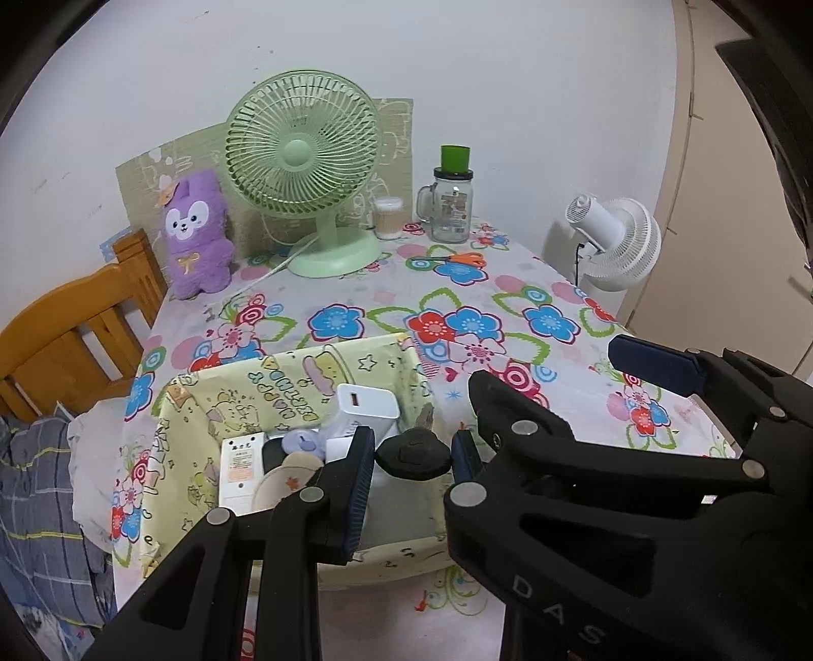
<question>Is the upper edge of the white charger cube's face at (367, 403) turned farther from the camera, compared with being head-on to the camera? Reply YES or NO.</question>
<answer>YES</answer>
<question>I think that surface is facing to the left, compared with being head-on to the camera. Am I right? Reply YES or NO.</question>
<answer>NO</answer>
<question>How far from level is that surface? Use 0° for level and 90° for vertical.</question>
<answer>26°</answer>
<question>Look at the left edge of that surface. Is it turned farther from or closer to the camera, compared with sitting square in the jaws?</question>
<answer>Closer</answer>
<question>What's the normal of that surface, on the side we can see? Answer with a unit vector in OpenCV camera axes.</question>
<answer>[0.42, -0.74, -0.53]</answer>
